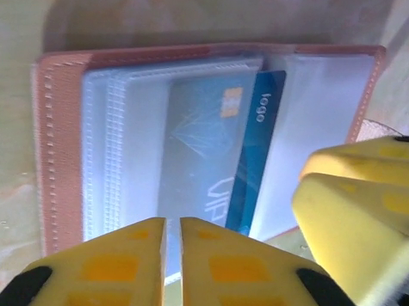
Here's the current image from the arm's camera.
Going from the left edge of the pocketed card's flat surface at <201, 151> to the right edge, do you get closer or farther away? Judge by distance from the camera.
Farther away.
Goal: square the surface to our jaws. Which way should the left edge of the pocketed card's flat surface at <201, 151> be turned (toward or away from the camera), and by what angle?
Turn it away from the camera by 31 deg.
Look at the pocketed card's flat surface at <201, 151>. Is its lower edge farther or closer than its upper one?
Farther.
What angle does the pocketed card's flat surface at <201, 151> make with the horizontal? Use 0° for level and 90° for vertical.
2 deg.
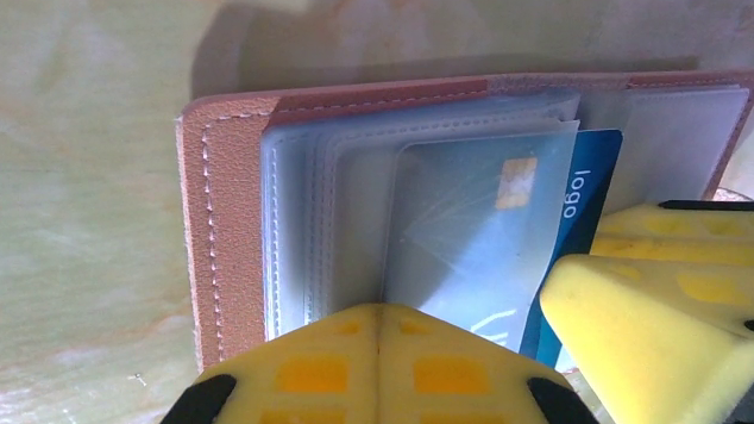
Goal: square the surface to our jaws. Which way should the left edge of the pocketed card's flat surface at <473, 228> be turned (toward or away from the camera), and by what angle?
Turn it away from the camera by 23 deg.
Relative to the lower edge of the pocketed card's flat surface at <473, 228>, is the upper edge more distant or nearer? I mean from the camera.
Nearer.
